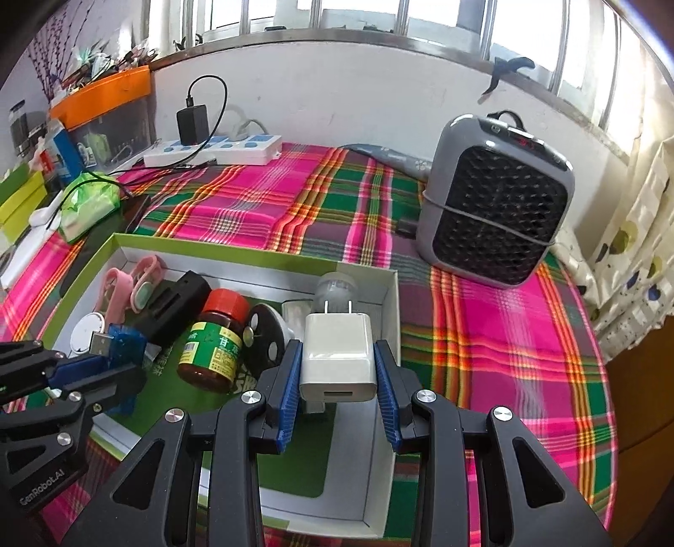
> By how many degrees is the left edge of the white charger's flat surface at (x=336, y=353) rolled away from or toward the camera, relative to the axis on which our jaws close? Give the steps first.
Normal (right, down, forward): x=0.00, y=-0.71, z=-0.71
Line between the fingertips: x=1.00, y=0.00, z=0.01
Result: away by 1 deg
